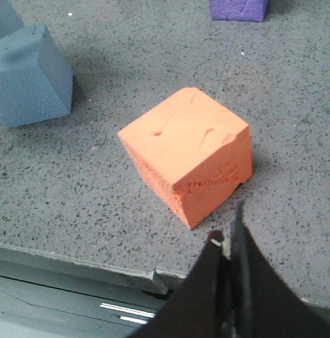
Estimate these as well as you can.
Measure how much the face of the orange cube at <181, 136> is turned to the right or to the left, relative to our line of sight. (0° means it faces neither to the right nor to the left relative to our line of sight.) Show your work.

Normal (right, down, forward): [-0.23, -0.58, -0.78]
Result: Left by 15°

